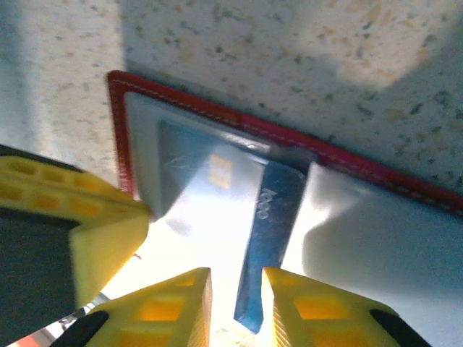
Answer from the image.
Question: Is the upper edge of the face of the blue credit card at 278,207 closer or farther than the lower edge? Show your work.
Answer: Normal (right, down, forward): x=-0.42, y=0.41, z=-0.81
Result: Closer.

